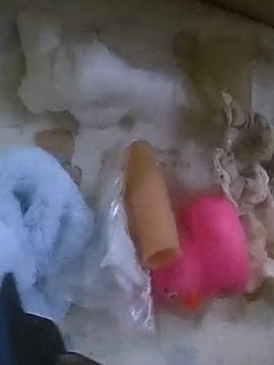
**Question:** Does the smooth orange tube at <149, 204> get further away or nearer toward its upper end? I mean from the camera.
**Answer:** Further away

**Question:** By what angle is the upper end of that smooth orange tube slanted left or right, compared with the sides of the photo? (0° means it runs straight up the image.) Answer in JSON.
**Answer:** {"direction": "left", "degrees": 13}

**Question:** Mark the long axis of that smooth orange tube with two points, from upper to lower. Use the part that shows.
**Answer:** <134, 142> and <163, 266>

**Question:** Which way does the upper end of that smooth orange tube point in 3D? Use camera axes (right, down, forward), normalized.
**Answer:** x=-0.23, y=-0.89, z=0.40

